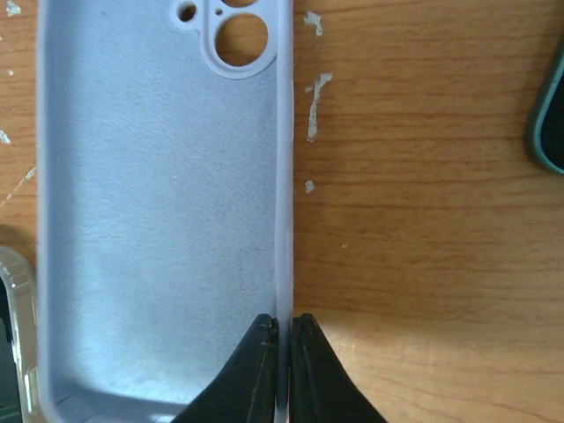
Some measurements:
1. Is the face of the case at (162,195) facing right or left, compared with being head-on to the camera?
left
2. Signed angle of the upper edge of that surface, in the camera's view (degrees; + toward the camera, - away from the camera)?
5
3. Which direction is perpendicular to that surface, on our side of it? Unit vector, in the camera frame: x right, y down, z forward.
x=-0.23, y=0.12, z=-0.96
